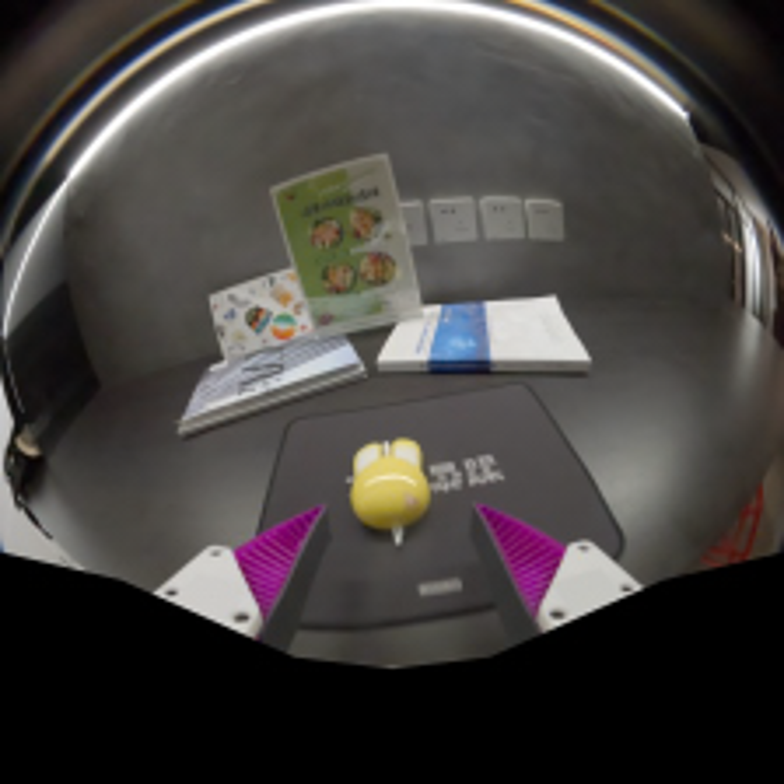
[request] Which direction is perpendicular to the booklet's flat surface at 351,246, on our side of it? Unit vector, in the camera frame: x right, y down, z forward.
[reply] [-0.01, 0.54, -0.84]
